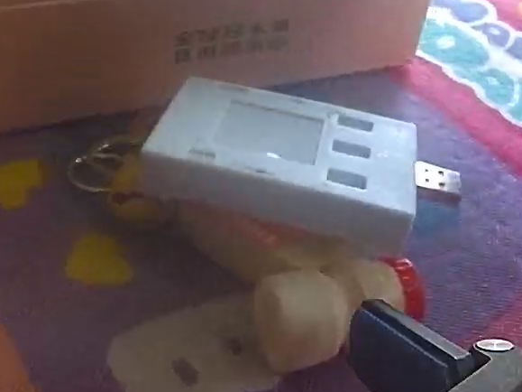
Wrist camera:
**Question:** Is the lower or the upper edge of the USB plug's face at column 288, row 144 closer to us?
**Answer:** the lower edge

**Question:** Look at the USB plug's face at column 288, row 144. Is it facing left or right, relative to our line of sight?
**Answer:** right

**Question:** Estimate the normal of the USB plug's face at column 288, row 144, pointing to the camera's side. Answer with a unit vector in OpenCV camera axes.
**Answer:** [0.13, -0.75, -0.65]

